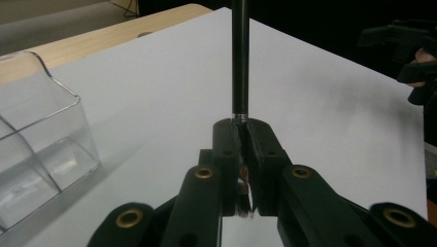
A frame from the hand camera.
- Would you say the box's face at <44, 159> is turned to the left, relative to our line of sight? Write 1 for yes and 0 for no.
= 0
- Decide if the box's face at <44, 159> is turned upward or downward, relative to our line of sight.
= Down
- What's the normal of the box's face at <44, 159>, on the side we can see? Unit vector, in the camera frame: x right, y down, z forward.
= [0.82, 0.50, -0.26]
